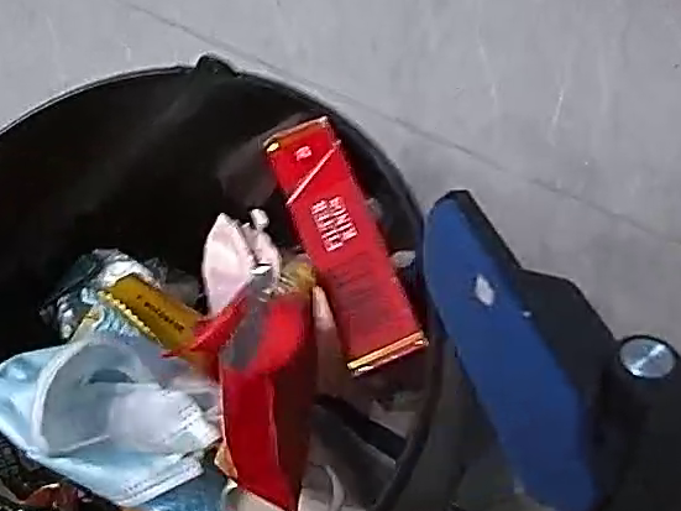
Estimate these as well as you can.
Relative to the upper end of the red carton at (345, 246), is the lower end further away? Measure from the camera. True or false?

False.

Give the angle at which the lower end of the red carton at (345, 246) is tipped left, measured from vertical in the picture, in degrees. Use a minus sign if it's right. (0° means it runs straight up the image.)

-23

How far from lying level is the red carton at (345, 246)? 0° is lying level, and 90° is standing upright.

2 degrees.

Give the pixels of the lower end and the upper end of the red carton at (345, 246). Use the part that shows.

(395, 366) and (294, 125)

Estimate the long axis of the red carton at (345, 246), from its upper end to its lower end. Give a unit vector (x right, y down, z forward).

(0.35, 0.83, -0.43)

